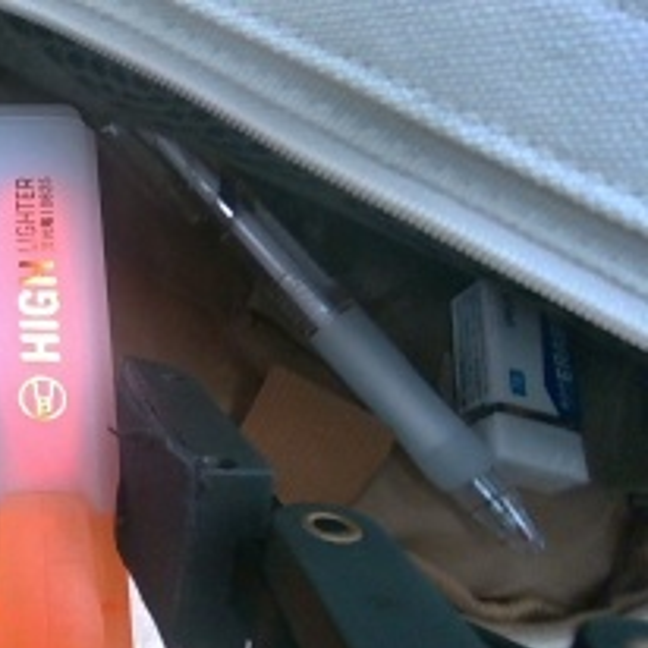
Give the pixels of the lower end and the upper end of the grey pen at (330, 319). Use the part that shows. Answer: (537, 551) and (157, 126)
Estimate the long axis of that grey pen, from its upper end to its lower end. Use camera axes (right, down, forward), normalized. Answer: x=0.62, y=0.77, z=-0.15
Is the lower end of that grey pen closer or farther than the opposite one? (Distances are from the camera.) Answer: Closer.
